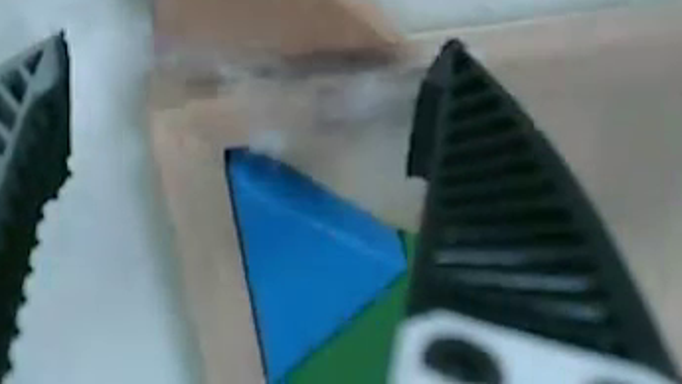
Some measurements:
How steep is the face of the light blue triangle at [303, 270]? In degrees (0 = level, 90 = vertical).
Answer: 4 degrees
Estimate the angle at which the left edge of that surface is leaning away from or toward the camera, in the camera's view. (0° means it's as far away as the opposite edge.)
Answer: toward by 7 degrees
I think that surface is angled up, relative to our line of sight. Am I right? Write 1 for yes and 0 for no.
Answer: 0
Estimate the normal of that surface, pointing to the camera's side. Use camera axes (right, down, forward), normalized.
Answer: [0.13, 0.66, -0.74]
